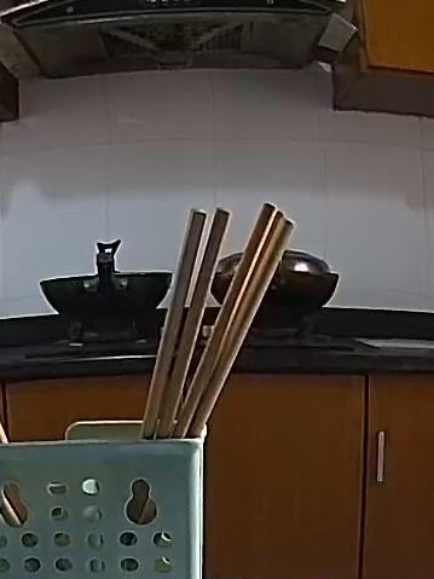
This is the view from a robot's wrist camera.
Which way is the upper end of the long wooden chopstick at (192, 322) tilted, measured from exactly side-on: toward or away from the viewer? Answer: Toward
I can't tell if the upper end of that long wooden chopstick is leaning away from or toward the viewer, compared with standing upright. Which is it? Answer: Toward
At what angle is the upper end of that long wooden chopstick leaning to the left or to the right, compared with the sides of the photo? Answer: Right by 14°
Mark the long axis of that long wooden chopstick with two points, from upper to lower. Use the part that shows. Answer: (222, 208) and (163, 438)
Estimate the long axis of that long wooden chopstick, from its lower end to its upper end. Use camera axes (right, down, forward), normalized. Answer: [0.24, -0.91, -0.34]
